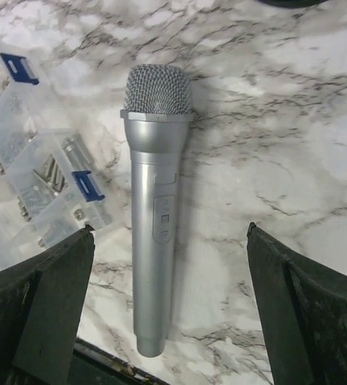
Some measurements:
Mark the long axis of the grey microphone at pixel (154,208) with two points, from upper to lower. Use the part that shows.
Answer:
(159,64) and (150,356)
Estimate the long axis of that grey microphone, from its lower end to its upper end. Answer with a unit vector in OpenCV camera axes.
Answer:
x=0.05, y=-0.93, z=-0.35
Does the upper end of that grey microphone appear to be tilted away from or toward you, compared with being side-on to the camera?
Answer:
Toward.
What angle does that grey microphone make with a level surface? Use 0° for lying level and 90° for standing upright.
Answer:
6°.
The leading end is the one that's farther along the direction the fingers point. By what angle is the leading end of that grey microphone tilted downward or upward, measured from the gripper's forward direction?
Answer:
61° up.
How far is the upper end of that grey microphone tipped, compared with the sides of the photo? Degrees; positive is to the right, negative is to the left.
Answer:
2
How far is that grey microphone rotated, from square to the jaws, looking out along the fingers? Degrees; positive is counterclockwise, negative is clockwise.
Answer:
-5
